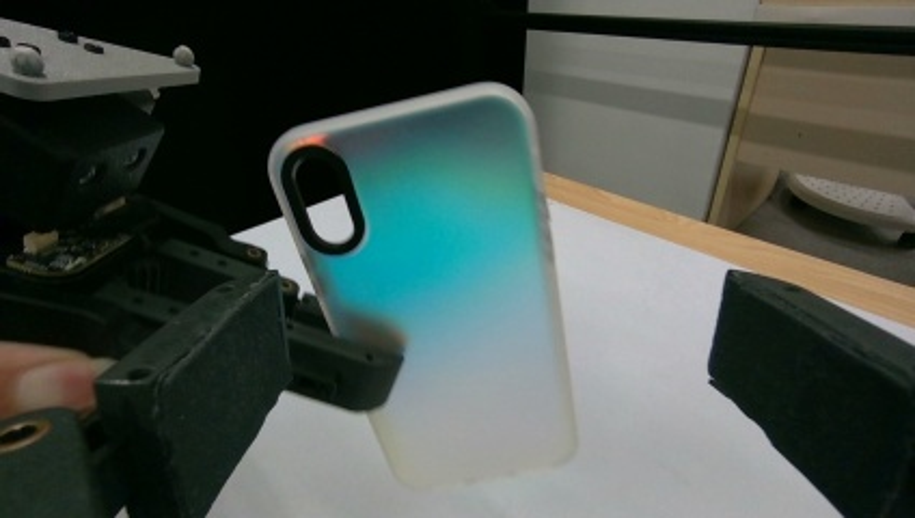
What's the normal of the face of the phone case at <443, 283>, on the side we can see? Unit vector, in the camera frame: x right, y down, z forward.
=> x=0.02, y=0.45, z=-0.89
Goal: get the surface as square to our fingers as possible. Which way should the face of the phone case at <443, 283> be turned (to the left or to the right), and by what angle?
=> turn it 1° to the left
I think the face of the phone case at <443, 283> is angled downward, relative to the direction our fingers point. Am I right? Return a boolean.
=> true
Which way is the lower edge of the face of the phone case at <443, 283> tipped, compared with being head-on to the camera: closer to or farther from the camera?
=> farther from the camera
